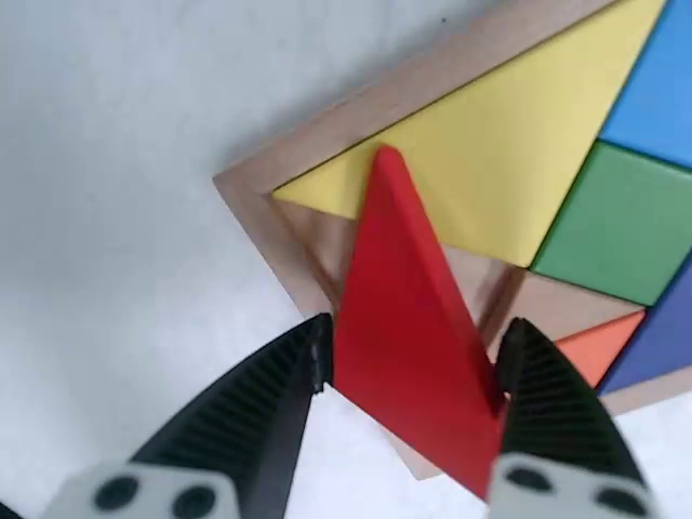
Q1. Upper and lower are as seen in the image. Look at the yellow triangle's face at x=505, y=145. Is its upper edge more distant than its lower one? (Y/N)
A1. N

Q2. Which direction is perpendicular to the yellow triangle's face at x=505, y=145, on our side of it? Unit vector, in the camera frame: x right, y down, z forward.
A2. [-0.03, 0.46, -0.89]

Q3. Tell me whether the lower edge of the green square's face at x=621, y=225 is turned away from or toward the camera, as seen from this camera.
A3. Away.

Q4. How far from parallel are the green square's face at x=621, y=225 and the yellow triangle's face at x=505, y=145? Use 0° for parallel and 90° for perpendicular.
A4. 2°.

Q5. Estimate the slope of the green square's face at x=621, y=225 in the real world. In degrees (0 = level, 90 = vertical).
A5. 1°.

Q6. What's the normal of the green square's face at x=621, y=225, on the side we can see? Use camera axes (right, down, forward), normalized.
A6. [-0.07, 0.46, -0.89]

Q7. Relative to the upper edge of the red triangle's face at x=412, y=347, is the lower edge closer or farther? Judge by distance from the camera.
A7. Farther.

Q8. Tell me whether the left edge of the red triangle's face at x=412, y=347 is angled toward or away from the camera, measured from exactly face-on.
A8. Away.

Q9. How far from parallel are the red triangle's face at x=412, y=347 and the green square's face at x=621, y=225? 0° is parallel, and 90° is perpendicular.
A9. 36°.

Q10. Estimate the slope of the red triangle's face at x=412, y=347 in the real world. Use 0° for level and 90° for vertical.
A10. 37°.

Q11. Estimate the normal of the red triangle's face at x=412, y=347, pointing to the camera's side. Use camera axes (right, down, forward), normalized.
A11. [-0.64, 0.27, -0.72]

